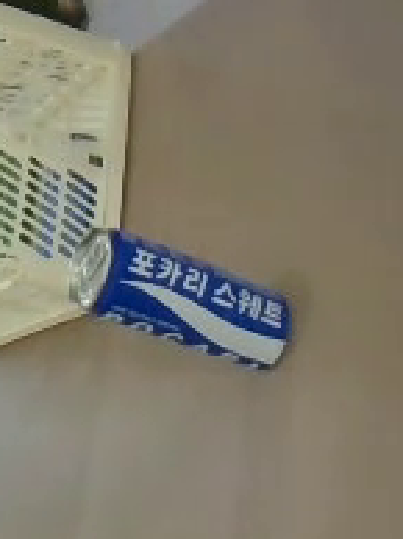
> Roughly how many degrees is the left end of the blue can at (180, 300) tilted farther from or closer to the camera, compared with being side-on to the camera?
26° closer
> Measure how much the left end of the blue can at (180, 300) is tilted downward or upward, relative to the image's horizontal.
19° up
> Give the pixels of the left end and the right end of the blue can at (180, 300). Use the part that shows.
(72, 263) and (288, 339)
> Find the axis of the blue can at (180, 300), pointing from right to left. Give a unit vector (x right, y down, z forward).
x=-0.85, y=-0.29, z=-0.44
